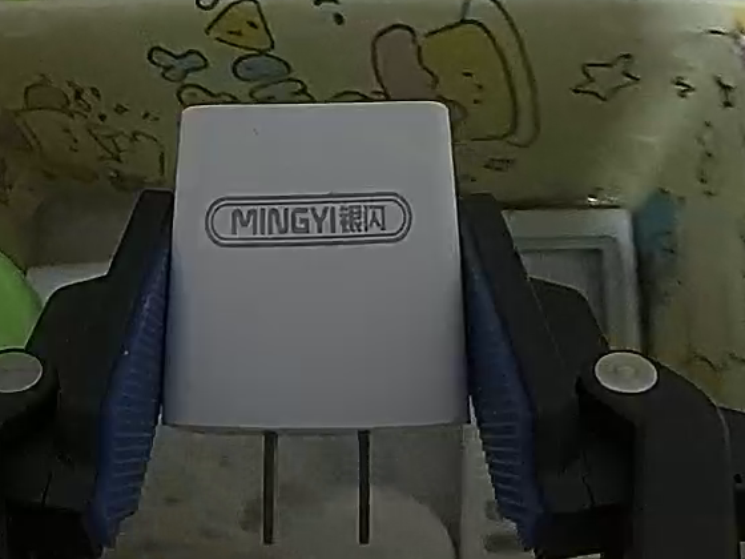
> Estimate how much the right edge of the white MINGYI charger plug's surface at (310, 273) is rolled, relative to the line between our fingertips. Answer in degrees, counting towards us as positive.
2
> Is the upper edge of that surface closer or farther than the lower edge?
Farther.
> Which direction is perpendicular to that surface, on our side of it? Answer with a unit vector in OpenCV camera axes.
x=0.03, y=-0.21, z=-0.98
